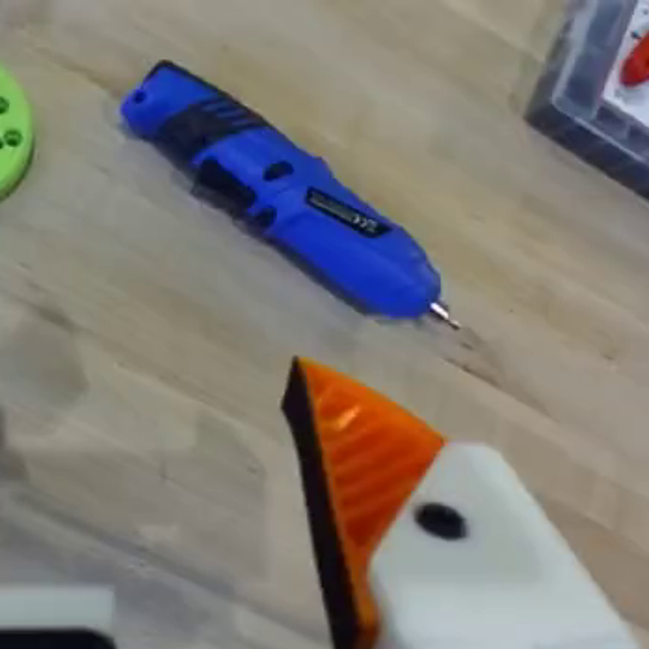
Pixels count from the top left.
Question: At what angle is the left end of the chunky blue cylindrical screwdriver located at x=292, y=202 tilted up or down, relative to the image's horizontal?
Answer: 39° up

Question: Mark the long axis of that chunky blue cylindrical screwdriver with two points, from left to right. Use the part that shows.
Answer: x=139, y=79 and x=453, y=331

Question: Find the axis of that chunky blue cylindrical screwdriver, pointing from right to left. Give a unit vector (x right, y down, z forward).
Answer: x=-0.74, y=-0.62, z=-0.25

